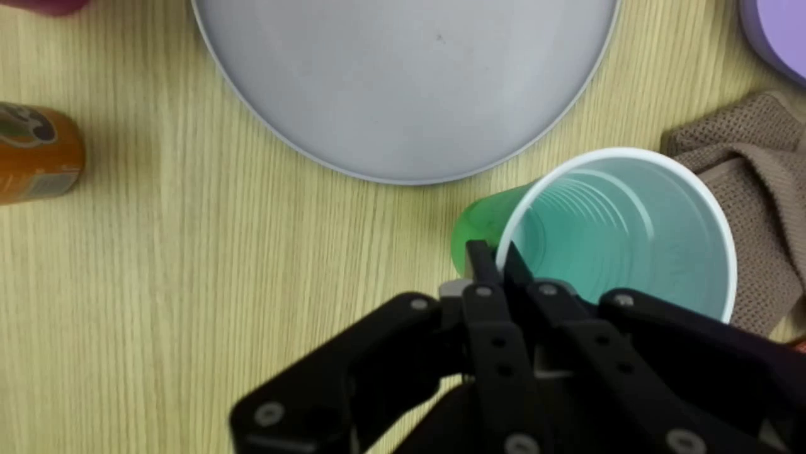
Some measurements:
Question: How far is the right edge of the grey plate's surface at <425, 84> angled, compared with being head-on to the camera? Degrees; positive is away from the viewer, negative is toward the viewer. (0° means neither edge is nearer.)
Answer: 8

